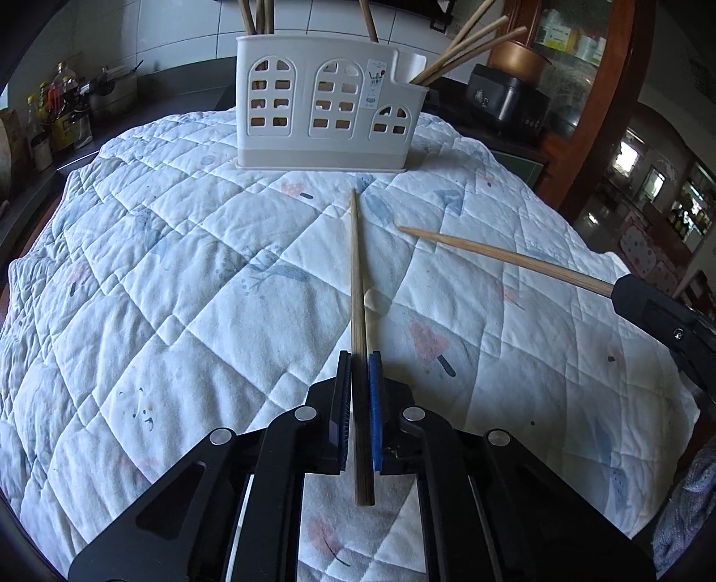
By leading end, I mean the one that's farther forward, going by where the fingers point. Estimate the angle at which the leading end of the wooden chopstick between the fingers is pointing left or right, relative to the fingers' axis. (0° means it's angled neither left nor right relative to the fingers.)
left by 2 deg

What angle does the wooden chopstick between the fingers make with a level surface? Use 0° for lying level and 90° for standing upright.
5 deg

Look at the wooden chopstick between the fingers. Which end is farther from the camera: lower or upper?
the upper end

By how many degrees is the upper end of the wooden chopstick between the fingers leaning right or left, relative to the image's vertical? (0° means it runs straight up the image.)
left by 2 deg

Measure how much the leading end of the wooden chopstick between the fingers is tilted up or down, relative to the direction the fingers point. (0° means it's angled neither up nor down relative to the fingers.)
up by 30 deg

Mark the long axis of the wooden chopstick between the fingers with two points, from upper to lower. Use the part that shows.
(354, 188) and (365, 506)

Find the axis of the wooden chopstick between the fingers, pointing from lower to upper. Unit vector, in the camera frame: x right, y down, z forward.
(-0.02, -0.71, 0.70)

